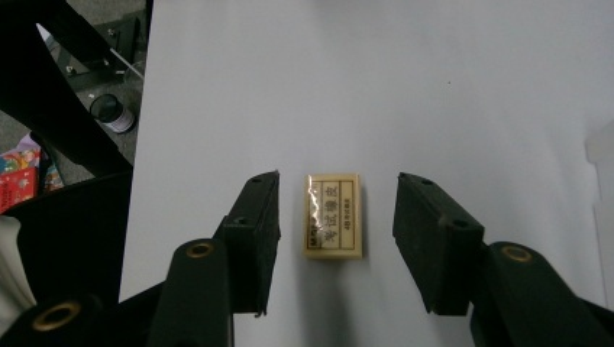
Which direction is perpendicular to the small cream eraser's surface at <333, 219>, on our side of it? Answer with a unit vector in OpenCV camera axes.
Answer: [-0.15, -0.37, -0.92]
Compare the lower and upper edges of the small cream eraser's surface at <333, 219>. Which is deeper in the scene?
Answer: Upper
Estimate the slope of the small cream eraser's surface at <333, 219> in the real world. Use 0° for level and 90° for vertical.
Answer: 0°
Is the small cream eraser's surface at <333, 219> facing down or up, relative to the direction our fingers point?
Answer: Up
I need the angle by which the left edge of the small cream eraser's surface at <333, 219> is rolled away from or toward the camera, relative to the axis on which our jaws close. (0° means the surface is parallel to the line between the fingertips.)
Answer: 9° away
